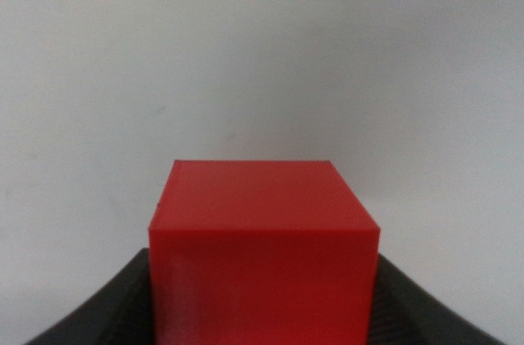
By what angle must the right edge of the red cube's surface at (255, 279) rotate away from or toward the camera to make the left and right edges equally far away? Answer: Turn it 6° toward the camera.
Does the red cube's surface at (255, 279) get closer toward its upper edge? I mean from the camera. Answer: Yes.
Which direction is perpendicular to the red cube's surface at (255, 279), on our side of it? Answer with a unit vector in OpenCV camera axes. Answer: x=0.11, y=0.23, z=-0.97
